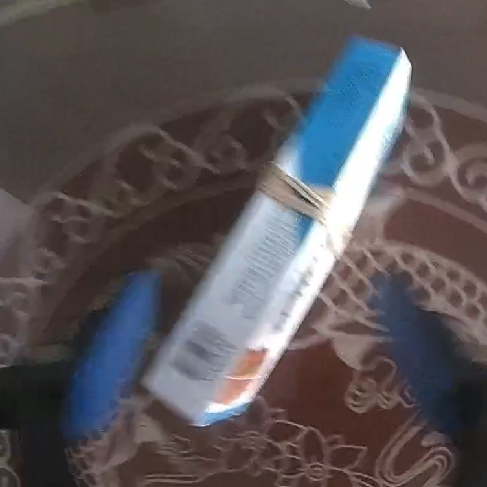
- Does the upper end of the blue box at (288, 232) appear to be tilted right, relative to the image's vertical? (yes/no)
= Yes
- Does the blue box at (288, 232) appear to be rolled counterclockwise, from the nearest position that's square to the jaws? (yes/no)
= No
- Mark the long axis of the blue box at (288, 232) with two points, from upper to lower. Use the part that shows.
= (387, 41) and (179, 417)
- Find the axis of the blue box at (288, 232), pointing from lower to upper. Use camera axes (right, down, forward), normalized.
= [0.50, -0.87, 0.06]
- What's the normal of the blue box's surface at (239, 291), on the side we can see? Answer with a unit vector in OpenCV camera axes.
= [-0.31, -0.22, -0.93]
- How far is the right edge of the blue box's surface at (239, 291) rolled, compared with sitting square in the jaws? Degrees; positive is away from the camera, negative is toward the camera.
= -16
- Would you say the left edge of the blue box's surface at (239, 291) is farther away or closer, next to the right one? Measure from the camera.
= Farther away
